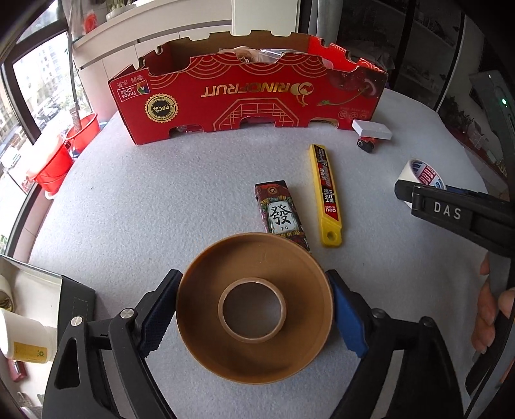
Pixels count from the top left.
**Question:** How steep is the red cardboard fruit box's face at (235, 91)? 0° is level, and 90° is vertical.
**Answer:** 88 degrees.

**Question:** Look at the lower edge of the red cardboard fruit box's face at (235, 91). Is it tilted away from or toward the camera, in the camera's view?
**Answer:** Away.

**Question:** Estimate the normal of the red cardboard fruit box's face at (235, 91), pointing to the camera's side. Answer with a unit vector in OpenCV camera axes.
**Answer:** x=0.13, y=0.85, z=-0.51

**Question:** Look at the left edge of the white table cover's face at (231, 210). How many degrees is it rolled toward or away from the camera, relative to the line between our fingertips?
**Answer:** 1 degree away.

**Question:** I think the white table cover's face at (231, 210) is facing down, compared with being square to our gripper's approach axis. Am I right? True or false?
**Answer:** False.

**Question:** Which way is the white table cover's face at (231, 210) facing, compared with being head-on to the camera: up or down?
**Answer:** Up.

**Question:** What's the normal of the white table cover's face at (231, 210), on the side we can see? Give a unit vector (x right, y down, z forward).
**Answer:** x=0.03, y=-0.55, z=-0.84

